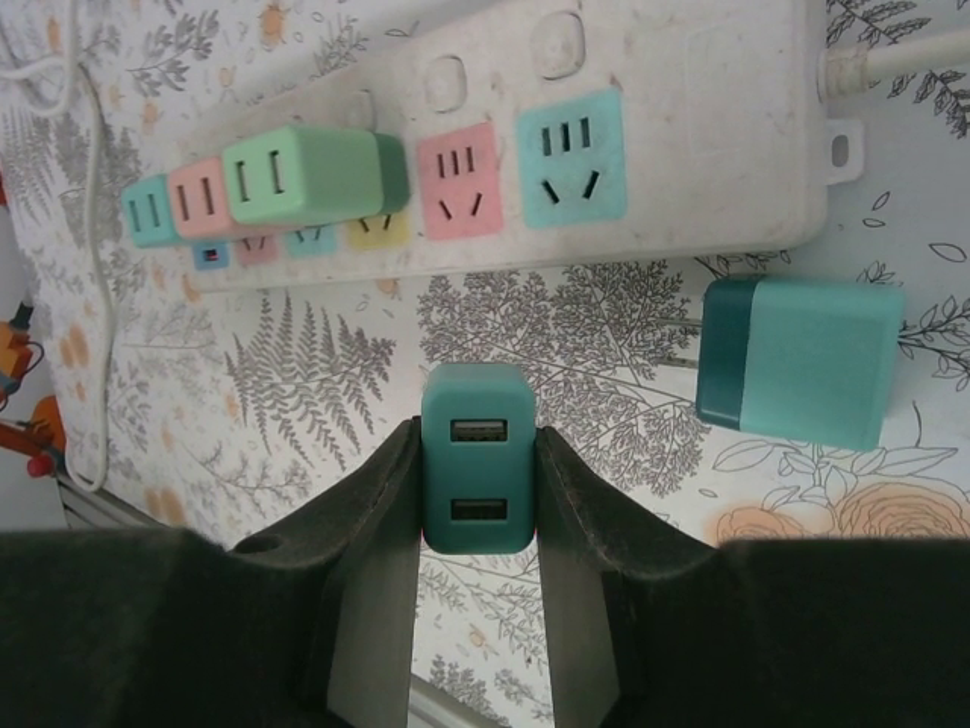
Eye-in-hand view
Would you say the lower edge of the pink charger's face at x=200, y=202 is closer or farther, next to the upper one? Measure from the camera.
farther
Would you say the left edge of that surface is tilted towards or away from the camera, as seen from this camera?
away
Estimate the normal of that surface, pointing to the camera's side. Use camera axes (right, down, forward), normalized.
(-0.60, 0.23, -0.76)
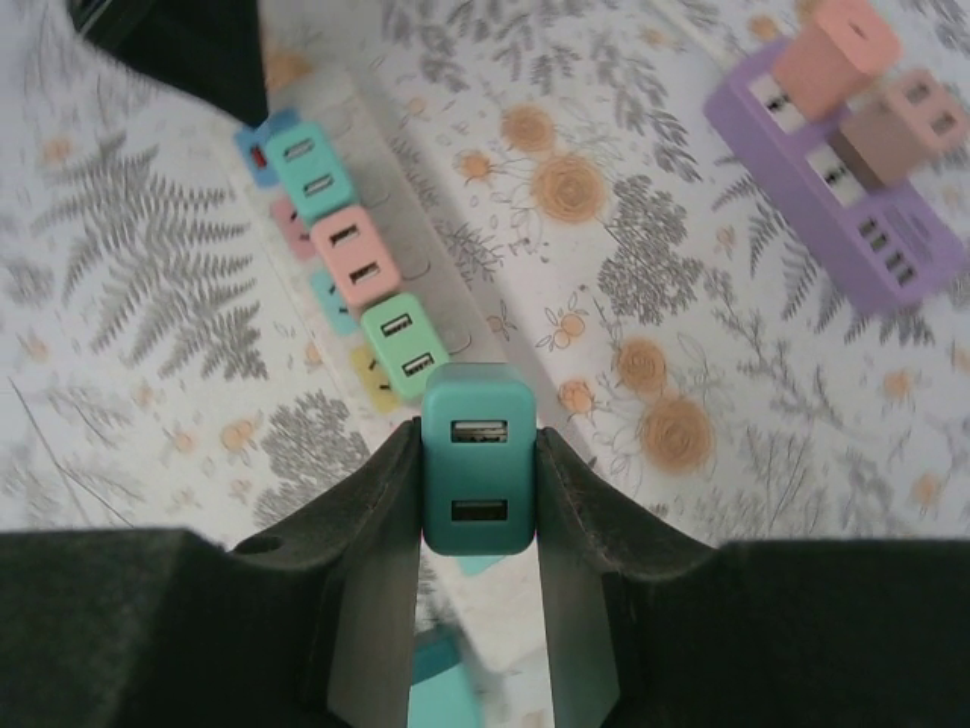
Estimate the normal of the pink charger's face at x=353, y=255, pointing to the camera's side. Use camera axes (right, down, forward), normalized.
(0.09, -0.16, -0.98)
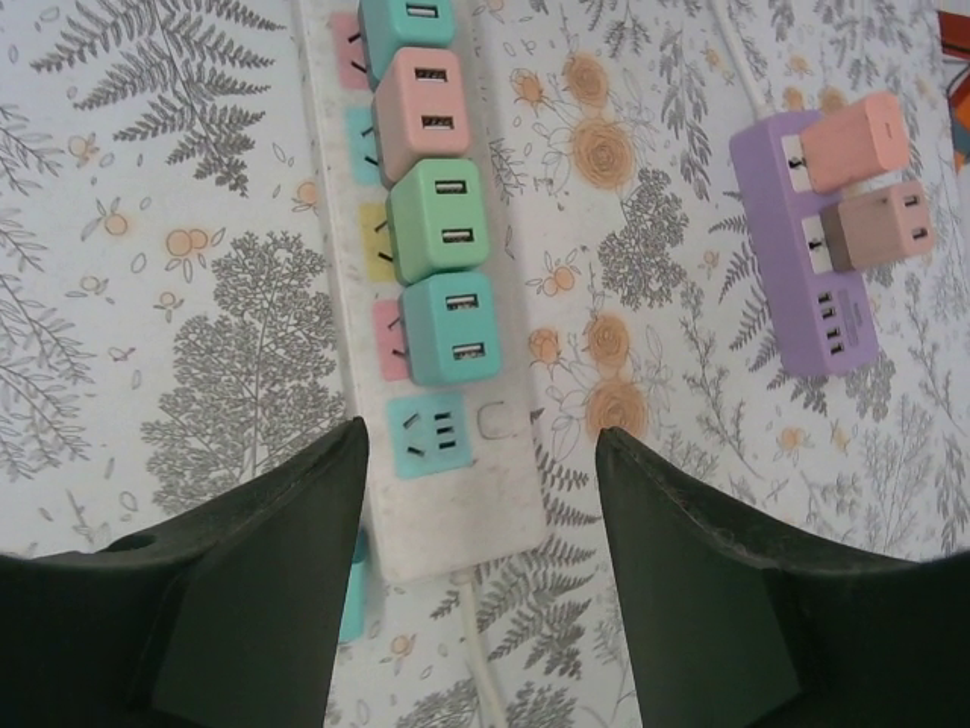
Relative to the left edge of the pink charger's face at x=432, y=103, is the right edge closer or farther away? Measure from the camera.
farther away
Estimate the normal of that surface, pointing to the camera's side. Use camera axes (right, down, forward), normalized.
(0.40, -0.06, -0.91)
